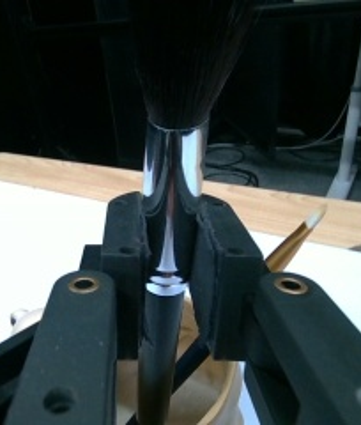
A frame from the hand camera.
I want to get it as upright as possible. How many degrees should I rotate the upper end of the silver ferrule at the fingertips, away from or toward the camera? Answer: Turn it 9° toward the camera
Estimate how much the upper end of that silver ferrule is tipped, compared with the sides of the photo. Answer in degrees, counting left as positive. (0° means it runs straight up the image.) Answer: -2
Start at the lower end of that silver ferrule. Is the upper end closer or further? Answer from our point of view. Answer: Closer
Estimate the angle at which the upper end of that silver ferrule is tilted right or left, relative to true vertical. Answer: 9° right
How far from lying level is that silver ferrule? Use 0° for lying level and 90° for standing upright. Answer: 78°
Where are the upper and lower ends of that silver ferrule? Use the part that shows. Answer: [174, 122] and [168, 291]
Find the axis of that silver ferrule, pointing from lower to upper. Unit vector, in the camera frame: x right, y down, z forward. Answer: [0.04, -0.91, -0.41]
